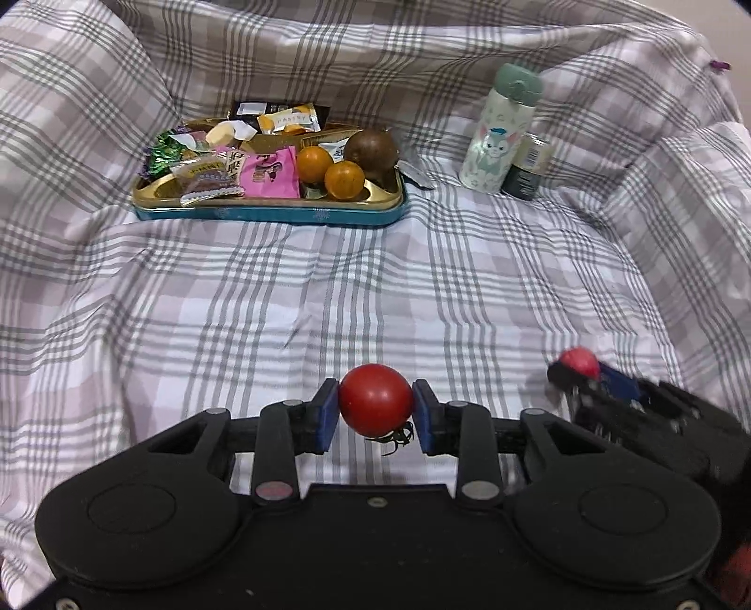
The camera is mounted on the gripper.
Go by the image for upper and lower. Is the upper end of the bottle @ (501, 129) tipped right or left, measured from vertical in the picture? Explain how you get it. Ends: upper (524, 68); lower (477, 191)
Result: right
